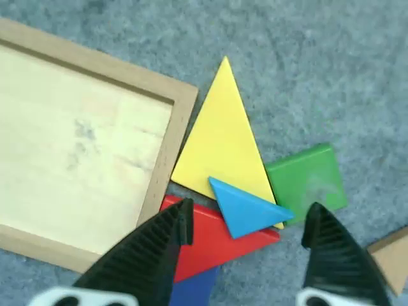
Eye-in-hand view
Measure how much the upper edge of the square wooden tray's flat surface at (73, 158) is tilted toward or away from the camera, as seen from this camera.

toward by 16°

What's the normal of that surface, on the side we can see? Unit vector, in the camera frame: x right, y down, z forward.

x=-0.04, y=0.24, z=-0.97

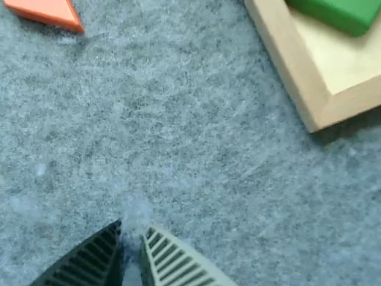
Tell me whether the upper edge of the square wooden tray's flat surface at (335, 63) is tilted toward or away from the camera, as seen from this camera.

away

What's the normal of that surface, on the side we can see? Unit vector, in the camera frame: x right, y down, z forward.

x=0.03, y=-0.16, z=-0.99

